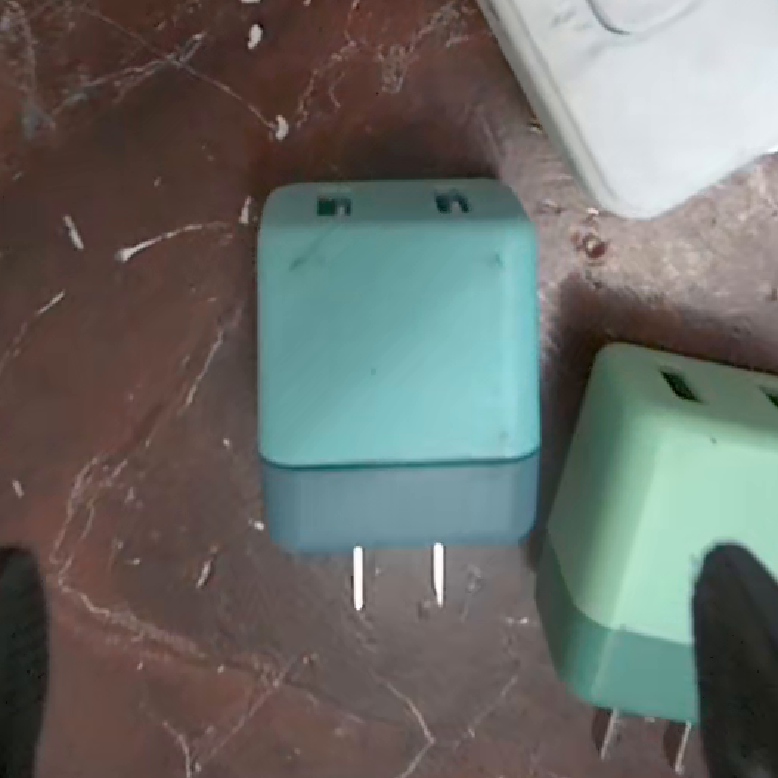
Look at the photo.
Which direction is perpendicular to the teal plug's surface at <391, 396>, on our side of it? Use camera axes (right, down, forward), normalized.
(0.05, 0.43, -0.90)
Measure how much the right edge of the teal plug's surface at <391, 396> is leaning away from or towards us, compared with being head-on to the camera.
Away by 3°
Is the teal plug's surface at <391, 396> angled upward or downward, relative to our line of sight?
Down
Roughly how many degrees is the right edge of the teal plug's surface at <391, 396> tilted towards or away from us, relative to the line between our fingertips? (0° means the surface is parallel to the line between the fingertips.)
Away by 1°
